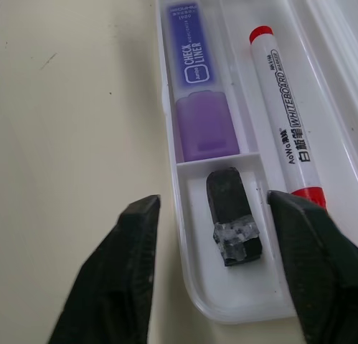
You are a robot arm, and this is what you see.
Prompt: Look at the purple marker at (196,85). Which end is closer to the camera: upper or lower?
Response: lower

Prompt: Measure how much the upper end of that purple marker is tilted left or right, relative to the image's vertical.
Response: left by 10°

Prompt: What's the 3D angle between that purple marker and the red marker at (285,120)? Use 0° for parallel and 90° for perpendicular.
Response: 2°

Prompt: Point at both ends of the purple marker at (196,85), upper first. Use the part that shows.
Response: (181,0) and (210,159)

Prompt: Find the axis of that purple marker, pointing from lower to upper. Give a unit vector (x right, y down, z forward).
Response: [-0.12, -0.92, 0.37]

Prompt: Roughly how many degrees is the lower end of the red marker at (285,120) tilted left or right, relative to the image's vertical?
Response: right by 16°

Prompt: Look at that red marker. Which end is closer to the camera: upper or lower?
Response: lower

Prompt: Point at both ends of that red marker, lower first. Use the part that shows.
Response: (311,210) and (258,27)

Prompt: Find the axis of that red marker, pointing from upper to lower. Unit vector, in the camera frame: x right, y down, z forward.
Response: [0.10, 0.92, -0.39]

